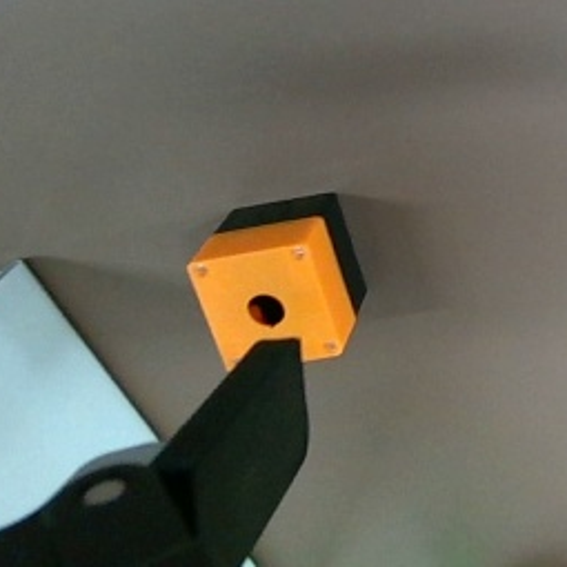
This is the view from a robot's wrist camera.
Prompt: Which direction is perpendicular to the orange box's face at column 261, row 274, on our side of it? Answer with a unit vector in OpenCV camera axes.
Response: x=-0.30, y=0.55, z=-0.78

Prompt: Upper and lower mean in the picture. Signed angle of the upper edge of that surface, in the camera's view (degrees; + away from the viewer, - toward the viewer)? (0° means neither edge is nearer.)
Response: -35

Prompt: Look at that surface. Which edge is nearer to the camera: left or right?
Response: Right

